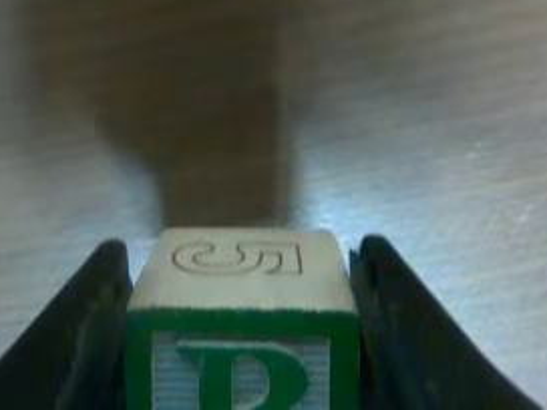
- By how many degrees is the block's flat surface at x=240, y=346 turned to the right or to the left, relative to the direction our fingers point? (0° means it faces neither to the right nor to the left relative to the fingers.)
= to the left by 6°
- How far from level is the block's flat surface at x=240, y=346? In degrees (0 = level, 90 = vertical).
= 8°
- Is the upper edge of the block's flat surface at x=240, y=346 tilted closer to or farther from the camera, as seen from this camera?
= closer to the camera
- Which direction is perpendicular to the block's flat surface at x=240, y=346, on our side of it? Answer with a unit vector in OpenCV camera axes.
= (-0.03, 0.28, -0.96)
